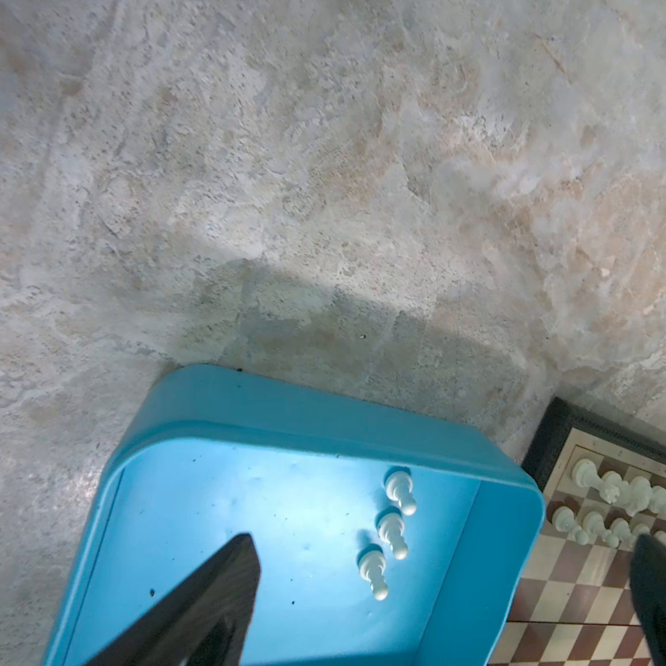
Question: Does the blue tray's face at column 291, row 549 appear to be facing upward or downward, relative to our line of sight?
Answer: Downward

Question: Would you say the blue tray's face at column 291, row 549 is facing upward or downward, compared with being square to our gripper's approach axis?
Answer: Upward

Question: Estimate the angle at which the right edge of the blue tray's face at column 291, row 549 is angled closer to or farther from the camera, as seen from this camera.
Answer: 9 degrees farther from the camera

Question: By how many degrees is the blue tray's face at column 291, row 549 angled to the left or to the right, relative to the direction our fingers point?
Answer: 24 degrees to the right

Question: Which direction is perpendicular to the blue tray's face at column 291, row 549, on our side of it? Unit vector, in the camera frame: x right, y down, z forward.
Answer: x=0.16, y=0.24, z=-0.96

